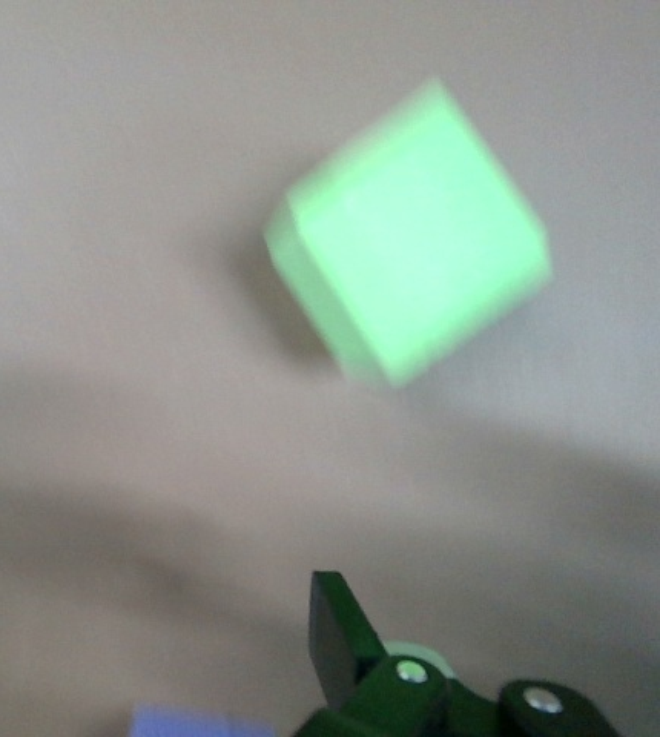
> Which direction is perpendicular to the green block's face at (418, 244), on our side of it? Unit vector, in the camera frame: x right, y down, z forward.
x=0.19, y=0.04, z=-0.98
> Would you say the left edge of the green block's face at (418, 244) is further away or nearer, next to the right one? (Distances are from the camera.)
nearer
